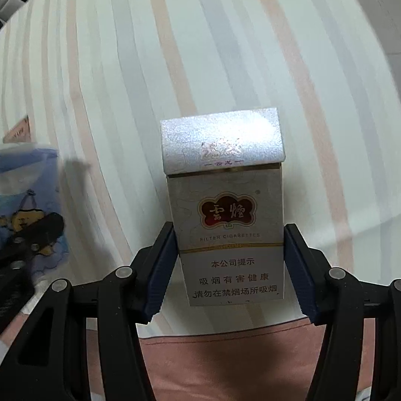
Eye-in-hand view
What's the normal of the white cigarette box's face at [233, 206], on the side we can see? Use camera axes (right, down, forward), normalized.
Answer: (-0.14, 0.27, -0.95)
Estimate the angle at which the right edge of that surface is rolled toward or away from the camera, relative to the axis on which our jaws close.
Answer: 1 deg toward the camera.
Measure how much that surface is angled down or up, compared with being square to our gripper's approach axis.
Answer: 7 deg up.
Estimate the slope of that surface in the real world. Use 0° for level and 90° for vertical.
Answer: 5 deg.
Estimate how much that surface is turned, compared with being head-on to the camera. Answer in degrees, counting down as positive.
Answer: 17
